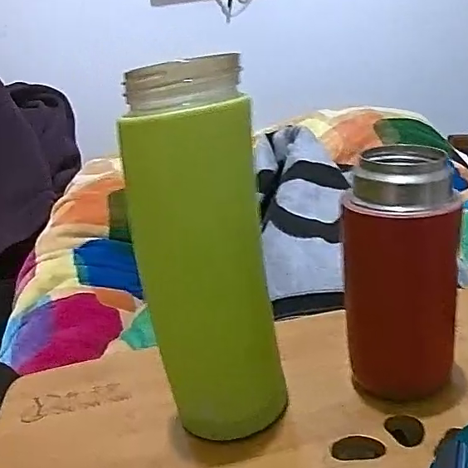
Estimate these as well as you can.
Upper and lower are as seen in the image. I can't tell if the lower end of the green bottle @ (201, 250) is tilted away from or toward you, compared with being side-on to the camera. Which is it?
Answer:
away from me
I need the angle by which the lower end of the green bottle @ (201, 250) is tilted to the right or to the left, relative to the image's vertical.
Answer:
8 degrees to the right
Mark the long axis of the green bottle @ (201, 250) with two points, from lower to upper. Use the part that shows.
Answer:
(241, 440) and (189, 58)
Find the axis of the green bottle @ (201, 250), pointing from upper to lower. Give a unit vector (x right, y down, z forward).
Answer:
[0.12, 0.94, 0.33]
